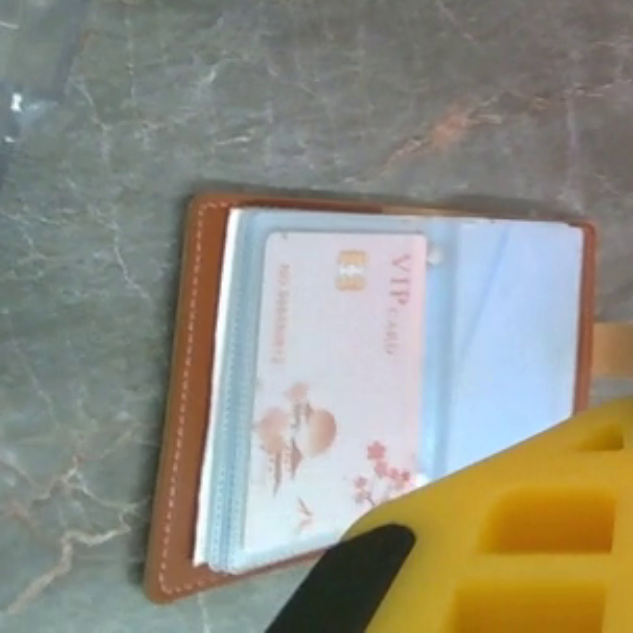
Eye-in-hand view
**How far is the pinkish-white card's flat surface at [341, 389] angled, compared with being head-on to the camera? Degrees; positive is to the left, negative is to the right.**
-31

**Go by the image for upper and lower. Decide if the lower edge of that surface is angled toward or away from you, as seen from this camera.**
away

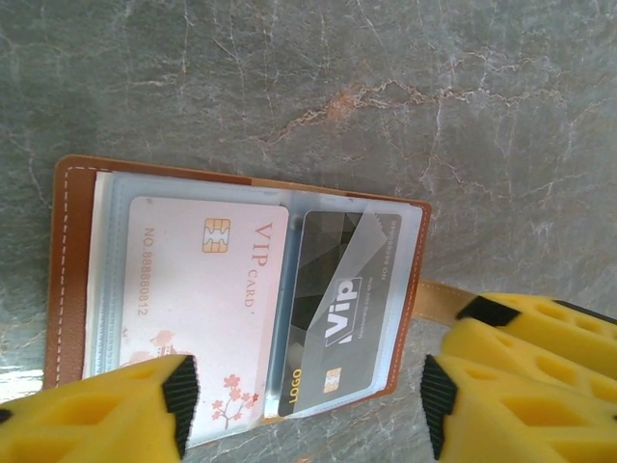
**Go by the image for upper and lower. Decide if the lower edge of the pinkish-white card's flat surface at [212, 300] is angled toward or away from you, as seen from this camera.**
away

